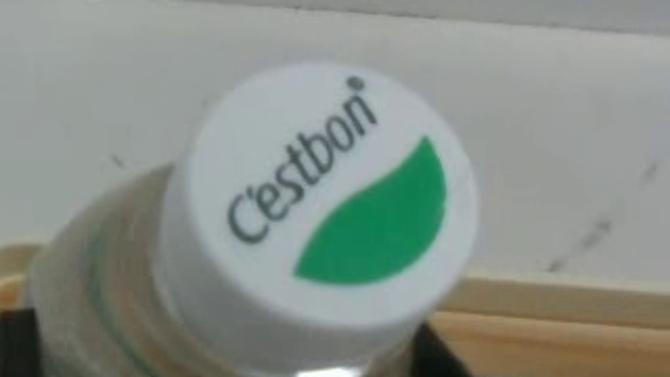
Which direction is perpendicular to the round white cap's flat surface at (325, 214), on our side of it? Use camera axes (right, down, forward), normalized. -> (0.23, -0.39, -0.89)
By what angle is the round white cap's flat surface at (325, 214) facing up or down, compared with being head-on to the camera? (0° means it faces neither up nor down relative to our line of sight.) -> 22° up.
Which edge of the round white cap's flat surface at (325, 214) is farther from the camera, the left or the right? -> The right edge.
